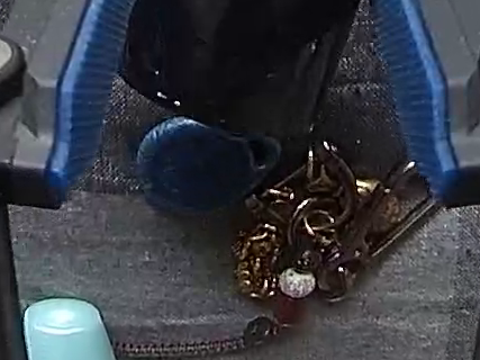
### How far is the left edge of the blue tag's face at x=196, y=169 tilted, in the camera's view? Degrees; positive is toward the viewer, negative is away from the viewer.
-4

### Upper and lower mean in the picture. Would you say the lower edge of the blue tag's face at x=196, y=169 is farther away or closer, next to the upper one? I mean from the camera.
Farther away

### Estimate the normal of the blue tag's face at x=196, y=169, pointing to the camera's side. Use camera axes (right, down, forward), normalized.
[0.01, 0.40, -0.91]

